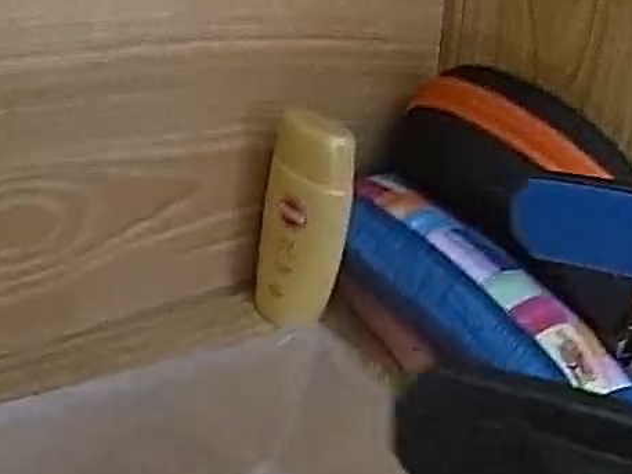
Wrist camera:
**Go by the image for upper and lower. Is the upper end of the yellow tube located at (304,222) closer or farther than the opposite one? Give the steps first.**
Ends: upper (318,113); lower (283,330)
Axis, lower to upper (right, down, forward): x=0.21, y=-0.89, z=-0.40
Result: Closer.

